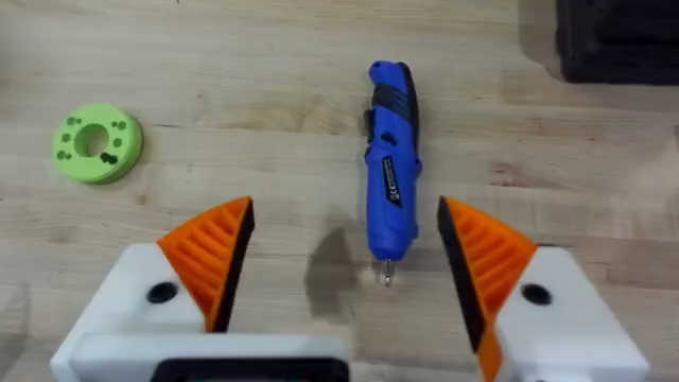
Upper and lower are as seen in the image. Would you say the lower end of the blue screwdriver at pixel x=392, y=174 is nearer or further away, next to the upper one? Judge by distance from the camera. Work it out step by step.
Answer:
Ends: lower x=389, y=286; upper x=394, y=60
Axis, upper to lower (right, down, forward): x=-0.05, y=0.97, z=-0.24
Result: Nearer
